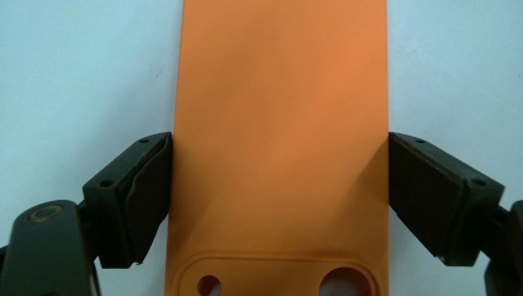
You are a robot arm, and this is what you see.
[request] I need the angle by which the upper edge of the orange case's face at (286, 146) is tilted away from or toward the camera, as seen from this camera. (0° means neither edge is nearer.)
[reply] 6 degrees away.
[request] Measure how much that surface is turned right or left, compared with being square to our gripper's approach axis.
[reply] 1 degree right.
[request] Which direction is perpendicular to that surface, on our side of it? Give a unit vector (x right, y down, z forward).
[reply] [0.02, -0.10, -0.99]
